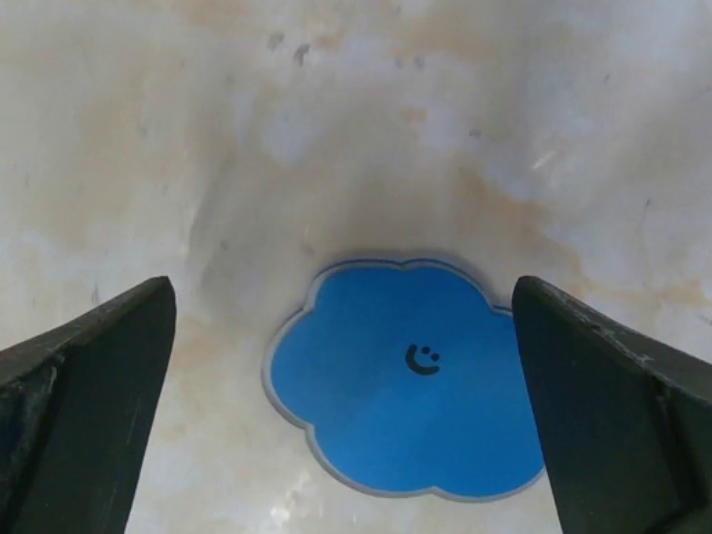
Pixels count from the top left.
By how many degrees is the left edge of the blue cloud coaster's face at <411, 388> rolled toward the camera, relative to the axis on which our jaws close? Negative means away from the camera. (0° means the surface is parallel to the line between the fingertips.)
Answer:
-3
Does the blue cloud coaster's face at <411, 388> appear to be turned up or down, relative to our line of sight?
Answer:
Down.
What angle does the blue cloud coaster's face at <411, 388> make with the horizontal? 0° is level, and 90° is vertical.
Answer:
1°.
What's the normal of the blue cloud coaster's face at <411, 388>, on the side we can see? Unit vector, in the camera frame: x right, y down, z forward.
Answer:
[-0.04, 0.38, -0.92]
